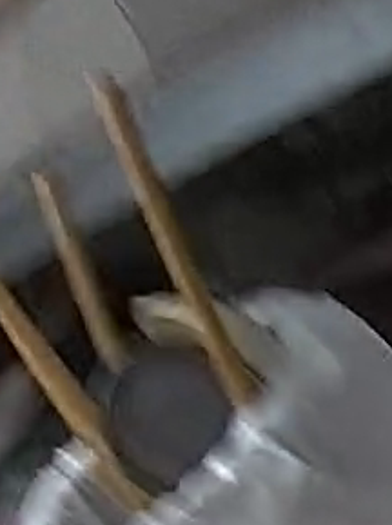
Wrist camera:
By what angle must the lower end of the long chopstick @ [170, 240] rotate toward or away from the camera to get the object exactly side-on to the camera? turn it toward the camera by 3°
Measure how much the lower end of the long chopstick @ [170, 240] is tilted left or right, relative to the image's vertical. right by 24°
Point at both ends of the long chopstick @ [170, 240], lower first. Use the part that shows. [247, 405] and [100, 74]
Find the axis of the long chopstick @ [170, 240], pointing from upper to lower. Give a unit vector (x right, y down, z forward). [0.43, 0.90, 0.08]
